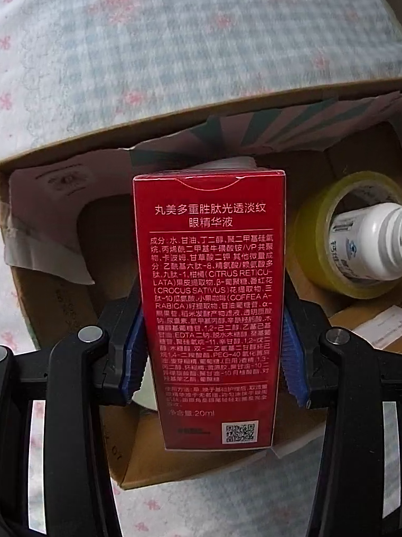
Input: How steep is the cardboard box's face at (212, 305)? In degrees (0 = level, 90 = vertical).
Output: 16 deg
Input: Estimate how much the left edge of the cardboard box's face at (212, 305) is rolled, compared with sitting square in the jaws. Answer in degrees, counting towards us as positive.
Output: 1
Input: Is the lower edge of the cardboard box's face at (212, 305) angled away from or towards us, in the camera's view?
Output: Away from us
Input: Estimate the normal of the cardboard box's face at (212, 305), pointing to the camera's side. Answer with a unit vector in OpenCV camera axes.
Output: [-0.01, 0.30, -0.96]
